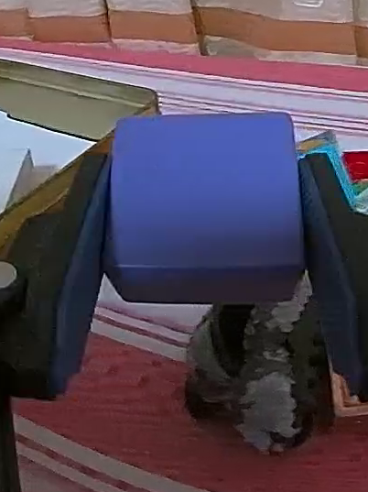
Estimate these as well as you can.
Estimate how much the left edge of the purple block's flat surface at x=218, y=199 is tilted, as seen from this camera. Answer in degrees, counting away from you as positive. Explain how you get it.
Normal (right, down, forward): [-0.05, -0.34, -0.94]
Result: 0

